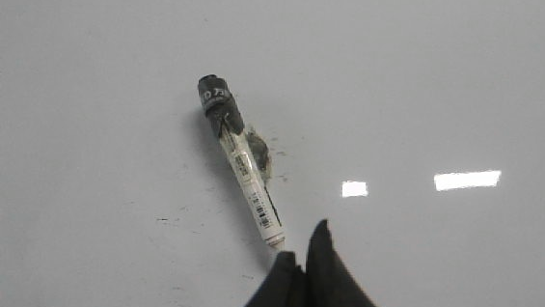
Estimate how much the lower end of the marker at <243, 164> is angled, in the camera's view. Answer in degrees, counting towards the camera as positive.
4
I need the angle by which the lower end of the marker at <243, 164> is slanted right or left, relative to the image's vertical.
Right by 22°
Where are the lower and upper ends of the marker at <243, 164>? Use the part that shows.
<278, 251> and <207, 75>
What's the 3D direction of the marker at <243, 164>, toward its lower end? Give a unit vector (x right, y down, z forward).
x=0.37, y=0.93, z=-0.06
